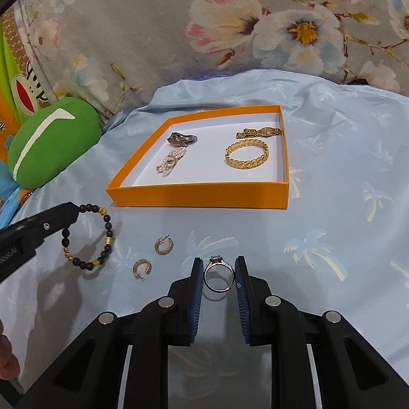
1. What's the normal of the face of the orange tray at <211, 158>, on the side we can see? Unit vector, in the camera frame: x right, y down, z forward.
[-0.26, -0.68, -0.69]
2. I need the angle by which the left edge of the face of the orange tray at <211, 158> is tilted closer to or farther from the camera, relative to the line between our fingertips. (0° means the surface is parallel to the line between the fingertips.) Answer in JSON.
{"direction": "farther", "degrees": 12}
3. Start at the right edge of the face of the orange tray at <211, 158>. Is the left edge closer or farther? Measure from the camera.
farther
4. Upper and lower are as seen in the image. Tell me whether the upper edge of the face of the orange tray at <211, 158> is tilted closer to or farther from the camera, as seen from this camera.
farther
